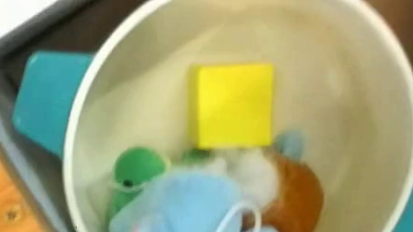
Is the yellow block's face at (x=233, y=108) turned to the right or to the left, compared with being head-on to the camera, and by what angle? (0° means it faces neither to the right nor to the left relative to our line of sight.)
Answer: To the right by 9 degrees.
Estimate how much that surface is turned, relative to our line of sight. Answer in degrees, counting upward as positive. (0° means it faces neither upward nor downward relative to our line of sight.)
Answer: 2
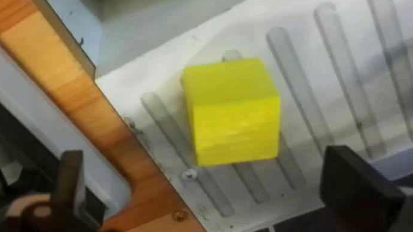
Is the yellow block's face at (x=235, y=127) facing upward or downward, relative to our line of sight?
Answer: Downward.
